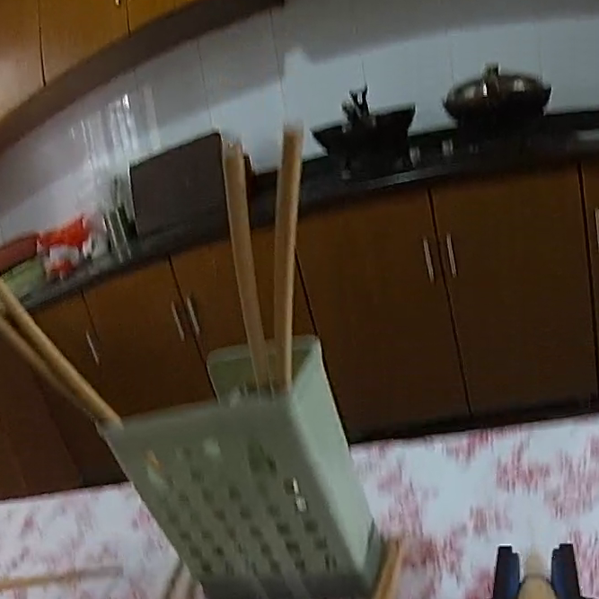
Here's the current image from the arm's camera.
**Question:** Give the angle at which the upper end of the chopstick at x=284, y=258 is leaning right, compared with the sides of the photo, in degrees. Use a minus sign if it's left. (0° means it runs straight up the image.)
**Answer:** 2

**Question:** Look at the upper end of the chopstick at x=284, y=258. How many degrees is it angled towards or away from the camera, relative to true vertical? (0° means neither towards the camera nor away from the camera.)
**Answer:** 27 deg towards

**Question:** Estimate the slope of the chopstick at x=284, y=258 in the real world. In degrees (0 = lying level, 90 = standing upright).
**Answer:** 60 deg

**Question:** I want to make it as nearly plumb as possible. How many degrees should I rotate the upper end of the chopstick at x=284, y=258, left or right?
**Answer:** Turn it 14 deg left

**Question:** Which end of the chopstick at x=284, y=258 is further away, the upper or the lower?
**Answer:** Lower

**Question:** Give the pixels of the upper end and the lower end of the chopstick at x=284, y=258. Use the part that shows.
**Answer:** x=293, y=127 and x=285, y=391

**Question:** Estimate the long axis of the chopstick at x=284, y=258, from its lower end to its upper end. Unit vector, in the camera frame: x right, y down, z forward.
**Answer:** (0.01, -0.77, -0.64)

